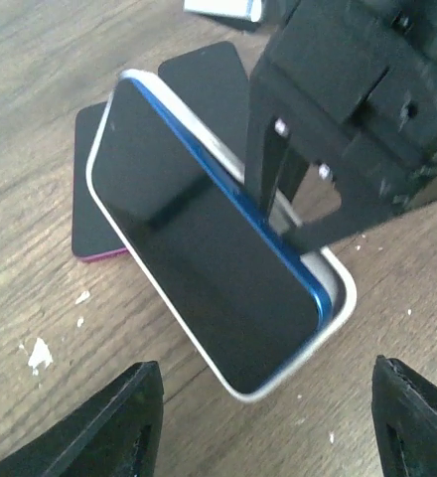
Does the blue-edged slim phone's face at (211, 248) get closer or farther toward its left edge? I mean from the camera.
farther
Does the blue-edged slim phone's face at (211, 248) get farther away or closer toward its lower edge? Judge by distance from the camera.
farther away
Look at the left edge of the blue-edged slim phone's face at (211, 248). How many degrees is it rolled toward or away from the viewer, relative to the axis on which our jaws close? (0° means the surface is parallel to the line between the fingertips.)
40° away
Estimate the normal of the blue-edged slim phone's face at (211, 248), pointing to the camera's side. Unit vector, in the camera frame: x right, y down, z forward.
(-0.73, 0.20, -0.65)
